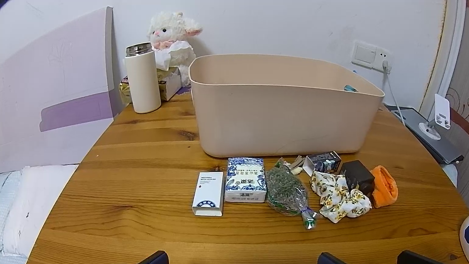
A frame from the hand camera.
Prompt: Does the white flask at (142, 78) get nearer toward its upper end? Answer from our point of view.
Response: yes

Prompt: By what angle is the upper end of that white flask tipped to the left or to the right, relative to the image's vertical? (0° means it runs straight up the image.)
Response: 11° left

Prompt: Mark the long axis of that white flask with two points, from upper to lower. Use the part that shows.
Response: (136, 44) and (149, 111)

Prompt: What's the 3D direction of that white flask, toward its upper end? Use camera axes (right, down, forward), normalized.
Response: x=-0.02, y=-0.85, z=-0.53

